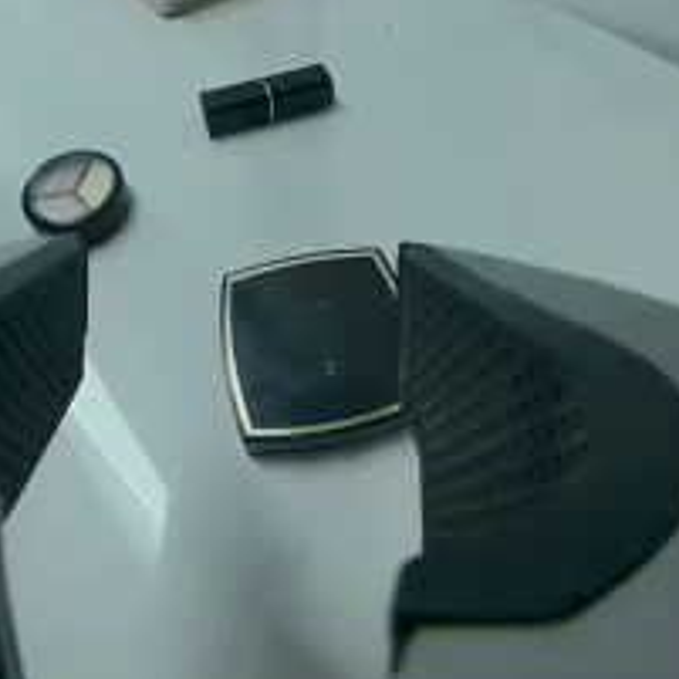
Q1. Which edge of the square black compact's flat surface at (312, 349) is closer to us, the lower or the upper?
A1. the lower edge

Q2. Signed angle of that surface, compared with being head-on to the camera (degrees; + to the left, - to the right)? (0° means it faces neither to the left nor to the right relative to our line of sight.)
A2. 0

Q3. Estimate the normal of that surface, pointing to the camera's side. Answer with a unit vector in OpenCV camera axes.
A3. (0.04, -0.41, -0.91)

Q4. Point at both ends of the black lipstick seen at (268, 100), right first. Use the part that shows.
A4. (333, 83) and (203, 117)

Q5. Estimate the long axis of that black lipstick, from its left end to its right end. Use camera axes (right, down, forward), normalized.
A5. (0.93, -0.33, 0.18)

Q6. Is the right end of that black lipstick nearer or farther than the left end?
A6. farther

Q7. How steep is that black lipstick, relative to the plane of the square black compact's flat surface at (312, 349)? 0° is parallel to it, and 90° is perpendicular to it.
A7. 0°

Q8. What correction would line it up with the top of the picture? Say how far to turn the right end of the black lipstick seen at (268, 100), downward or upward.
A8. turn it downward by 14°

